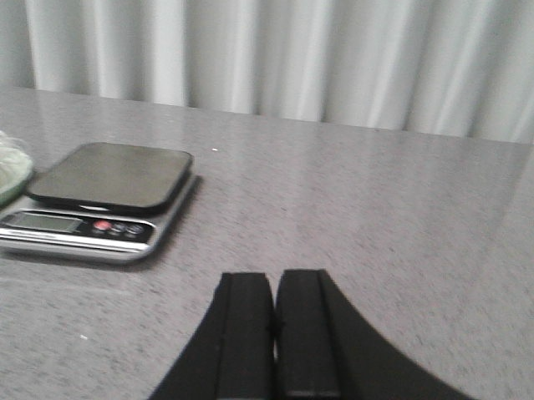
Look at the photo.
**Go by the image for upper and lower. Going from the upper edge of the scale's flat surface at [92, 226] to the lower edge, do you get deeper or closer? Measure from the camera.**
Closer

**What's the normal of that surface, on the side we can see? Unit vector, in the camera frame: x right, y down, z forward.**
x=0.06, y=-0.83, z=-0.56

